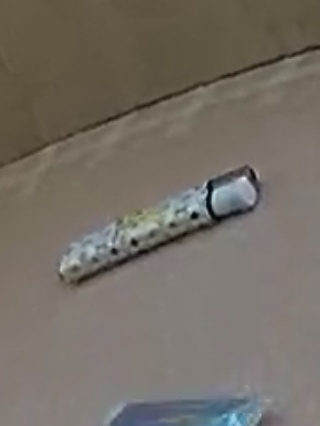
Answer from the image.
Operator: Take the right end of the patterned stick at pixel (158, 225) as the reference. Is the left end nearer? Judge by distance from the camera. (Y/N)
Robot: N
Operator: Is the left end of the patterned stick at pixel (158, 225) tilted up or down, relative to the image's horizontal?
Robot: down
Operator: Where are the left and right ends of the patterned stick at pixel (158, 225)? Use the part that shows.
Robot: (57, 273) and (260, 182)
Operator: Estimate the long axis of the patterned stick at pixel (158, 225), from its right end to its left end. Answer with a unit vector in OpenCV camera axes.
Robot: x=-0.83, y=0.37, z=0.42
